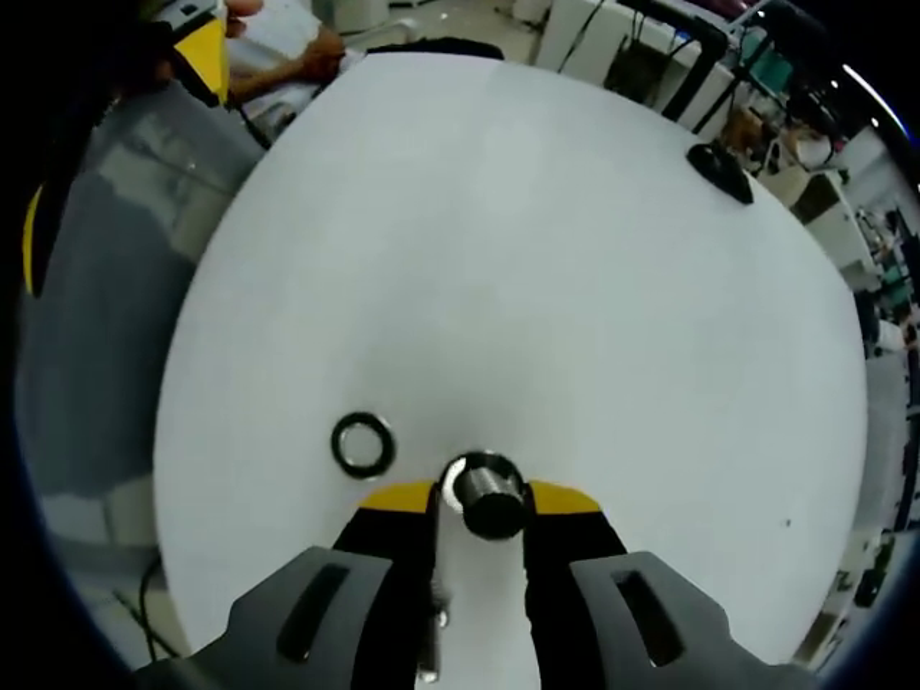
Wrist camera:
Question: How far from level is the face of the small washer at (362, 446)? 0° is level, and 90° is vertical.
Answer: 0 degrees

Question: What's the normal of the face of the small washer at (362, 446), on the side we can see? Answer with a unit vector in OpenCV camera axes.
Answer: [0.03, -0.25, -0.97]

